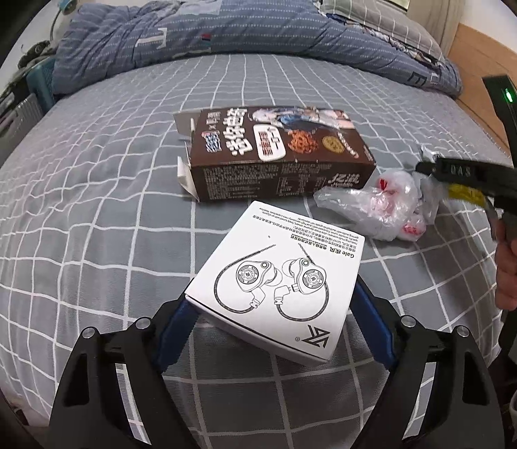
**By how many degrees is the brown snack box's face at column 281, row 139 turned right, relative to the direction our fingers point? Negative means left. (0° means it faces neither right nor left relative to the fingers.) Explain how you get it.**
Normal (right, down, forward): x=0.04, y=-0.50, z=-0.86
Fingers: x=0.06, y=-0.25, z=0.97
Result: 7

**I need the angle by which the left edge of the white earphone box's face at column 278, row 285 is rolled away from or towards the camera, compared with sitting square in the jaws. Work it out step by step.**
Normal (right, down, forward): x=-0.04, y=-0.67, z=-0.74
Line between the fingertips: x=1.00, y=0.01, z=-0.06
Result: 0°

